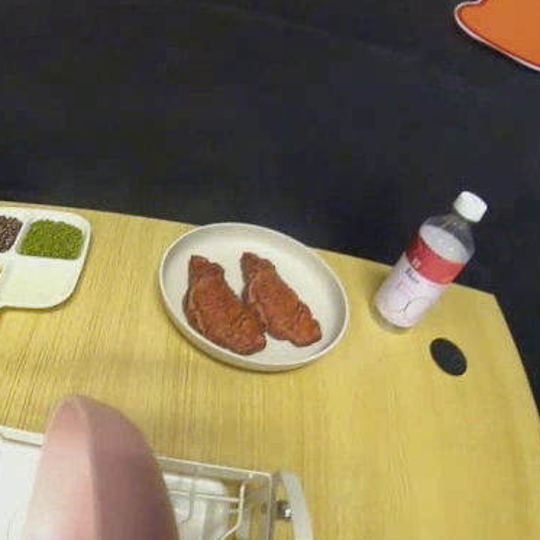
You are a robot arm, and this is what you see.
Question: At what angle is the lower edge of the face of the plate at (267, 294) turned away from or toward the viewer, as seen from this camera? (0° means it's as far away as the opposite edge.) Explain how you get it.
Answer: Normal (right, down, forward): (0.29, -0.70, -0.65)
Result: toward by 44°

